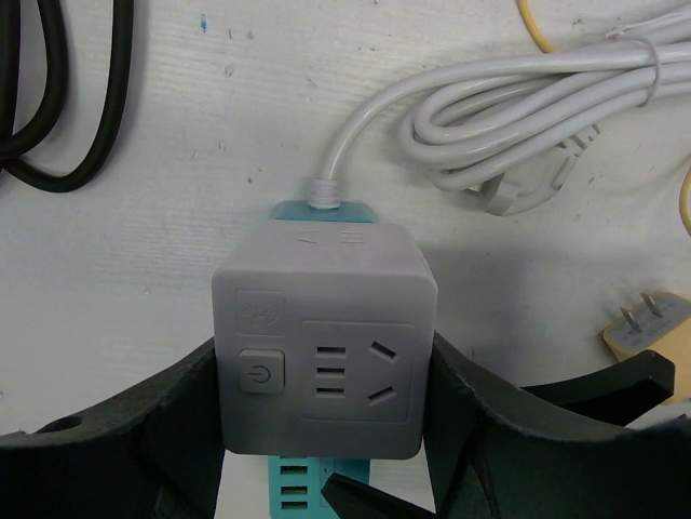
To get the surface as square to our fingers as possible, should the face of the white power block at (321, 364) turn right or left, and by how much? turn it left by 1 degree
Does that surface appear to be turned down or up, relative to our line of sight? down
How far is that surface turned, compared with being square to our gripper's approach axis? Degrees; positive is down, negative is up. -34
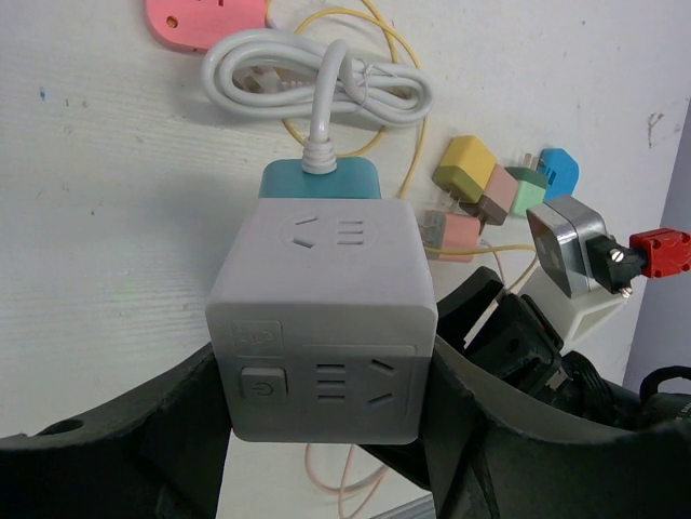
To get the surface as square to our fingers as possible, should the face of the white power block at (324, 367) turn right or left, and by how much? 0 degrees
